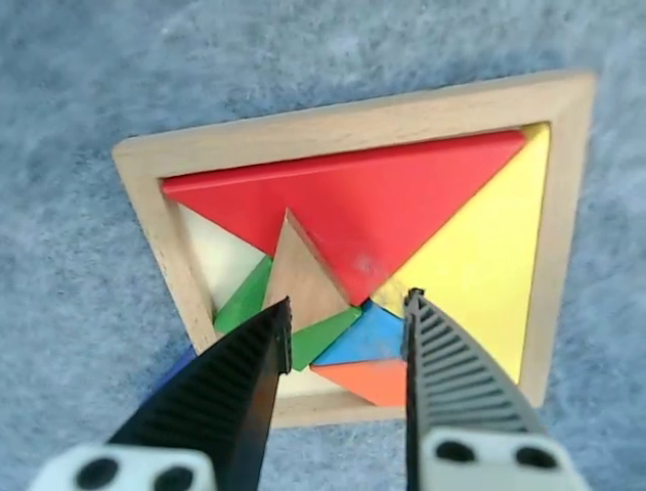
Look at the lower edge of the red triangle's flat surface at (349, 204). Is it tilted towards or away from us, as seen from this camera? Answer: Away
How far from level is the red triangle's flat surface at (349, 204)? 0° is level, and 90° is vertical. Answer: 0 deg
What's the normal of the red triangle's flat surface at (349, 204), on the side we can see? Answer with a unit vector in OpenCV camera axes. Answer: x=-0.01, y=0.53, z=-0.85
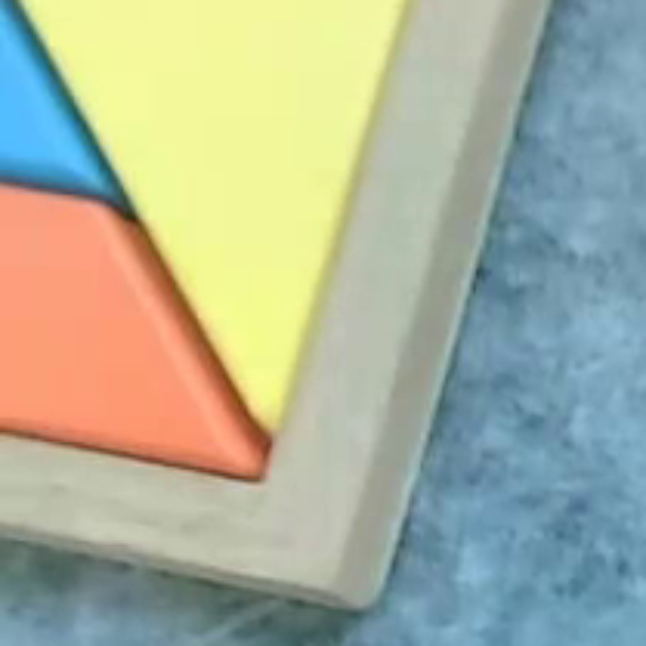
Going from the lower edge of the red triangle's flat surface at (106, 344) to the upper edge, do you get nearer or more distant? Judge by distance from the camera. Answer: More distant
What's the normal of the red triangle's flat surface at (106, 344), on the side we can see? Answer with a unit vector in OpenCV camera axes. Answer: x=-0.45, y=-0.37, z=-0.82
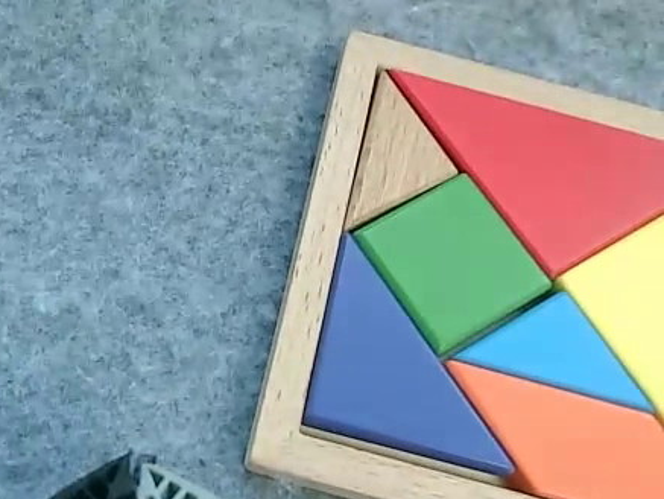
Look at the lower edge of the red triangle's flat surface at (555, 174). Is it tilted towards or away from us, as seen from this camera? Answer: Towards
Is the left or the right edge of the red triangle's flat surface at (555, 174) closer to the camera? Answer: Left
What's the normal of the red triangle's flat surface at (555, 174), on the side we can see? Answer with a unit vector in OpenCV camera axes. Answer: x=0.26, y=-0.45, z=-0.85
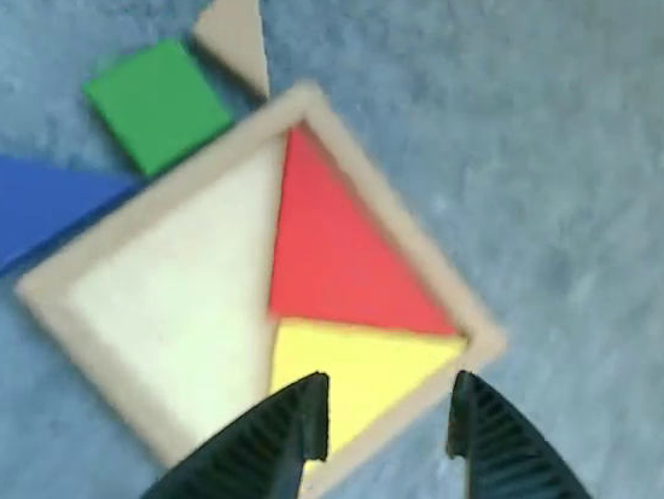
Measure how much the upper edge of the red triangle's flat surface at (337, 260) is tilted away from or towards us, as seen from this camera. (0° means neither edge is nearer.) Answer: Away by 3 deg
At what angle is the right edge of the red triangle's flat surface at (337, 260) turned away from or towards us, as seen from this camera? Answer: Away by 7 deg
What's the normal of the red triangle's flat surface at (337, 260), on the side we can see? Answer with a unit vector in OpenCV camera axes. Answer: x=0.10, y=-0.06, z=-0.99
